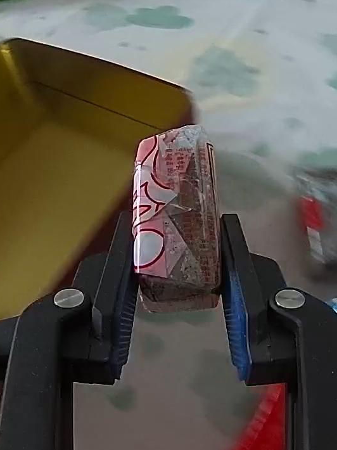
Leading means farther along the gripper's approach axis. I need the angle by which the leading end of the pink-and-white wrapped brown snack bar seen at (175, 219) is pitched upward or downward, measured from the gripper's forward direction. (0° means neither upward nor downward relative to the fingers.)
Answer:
Upward by 39°.
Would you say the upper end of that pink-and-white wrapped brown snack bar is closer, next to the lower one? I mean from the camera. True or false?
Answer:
False.
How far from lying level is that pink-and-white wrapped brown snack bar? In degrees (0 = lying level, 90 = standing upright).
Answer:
8°.
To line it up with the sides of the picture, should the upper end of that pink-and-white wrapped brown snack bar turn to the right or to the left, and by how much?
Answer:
Turn it to the right by 4°.
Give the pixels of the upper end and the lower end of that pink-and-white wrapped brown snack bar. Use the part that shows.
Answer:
(168, 126) and (182, 311)
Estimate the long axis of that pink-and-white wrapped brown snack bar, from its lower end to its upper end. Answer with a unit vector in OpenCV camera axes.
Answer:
(-0.06, -0.93, 0.36)
